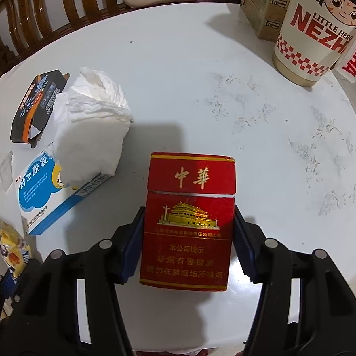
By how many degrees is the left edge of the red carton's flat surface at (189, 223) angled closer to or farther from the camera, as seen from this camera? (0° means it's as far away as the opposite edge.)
0 deg
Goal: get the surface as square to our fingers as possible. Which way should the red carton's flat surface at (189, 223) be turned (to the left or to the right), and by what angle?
turn it 1 deg to the right
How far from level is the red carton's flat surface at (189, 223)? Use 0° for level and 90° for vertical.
0 deg
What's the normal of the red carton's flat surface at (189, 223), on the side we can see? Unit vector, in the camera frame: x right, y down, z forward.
x=-0.07, y=-0.21, z=-0.98
